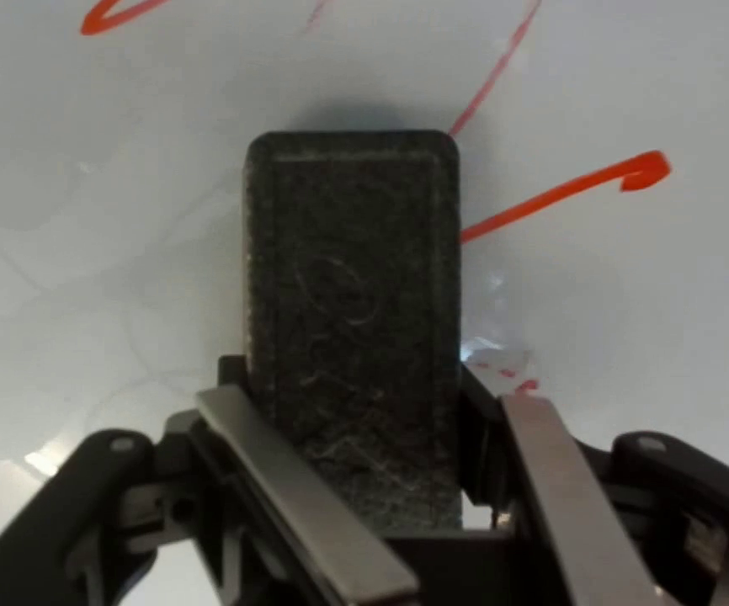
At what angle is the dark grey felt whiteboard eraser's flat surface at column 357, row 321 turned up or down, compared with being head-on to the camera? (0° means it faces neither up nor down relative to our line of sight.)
3 degrees down
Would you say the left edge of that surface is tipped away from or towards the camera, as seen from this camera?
towards the camera
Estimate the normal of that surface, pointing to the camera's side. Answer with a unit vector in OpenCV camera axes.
x=0.20, y=0.01, z=-0.98
